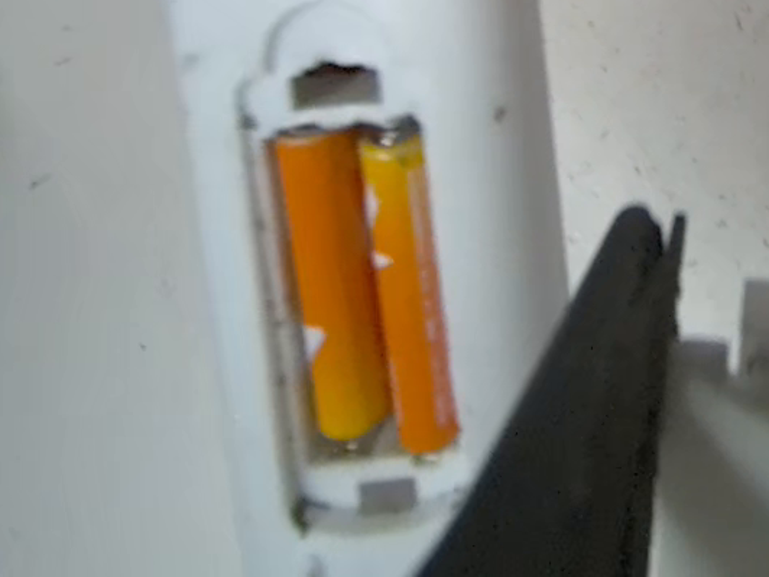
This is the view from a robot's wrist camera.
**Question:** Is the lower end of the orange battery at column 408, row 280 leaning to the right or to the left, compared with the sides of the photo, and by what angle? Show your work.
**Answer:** Ends: lower column 432, row 454; upper column 386, row 124
Result: 8° right

